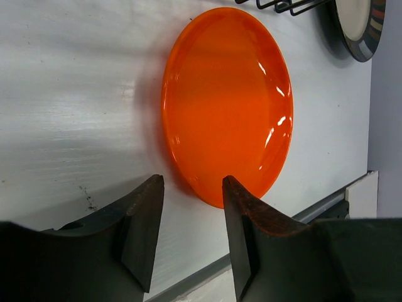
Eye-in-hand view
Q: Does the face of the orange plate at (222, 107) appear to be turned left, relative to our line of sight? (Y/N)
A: N
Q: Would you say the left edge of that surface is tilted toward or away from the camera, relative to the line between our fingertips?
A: Toward the camera
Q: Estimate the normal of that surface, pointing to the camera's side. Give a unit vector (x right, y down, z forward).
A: (0.63, 0.09, -0.77)
